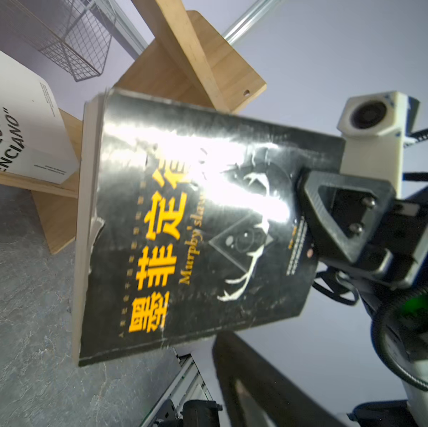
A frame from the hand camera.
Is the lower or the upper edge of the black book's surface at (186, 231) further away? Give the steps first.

Normal (right, down, forward): [0.73, 0.23, -0.65]
Result: The lower edge

